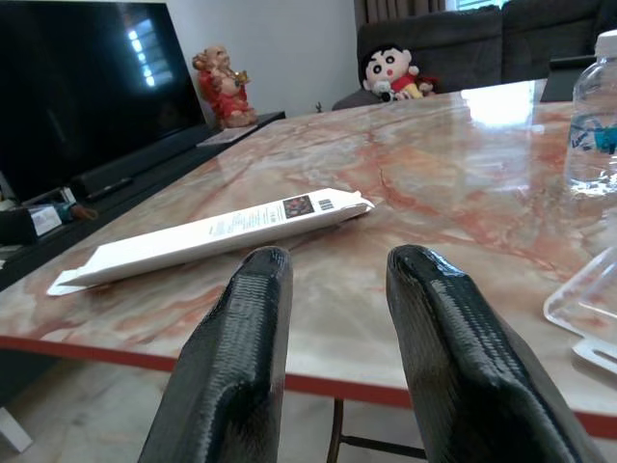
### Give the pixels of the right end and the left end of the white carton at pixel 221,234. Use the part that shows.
371,193 and 44,282

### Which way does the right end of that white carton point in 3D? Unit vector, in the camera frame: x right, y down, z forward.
[0.96, -0.26, 0.03]

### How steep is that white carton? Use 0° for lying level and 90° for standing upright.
0°

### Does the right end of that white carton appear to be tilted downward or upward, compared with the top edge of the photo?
upward

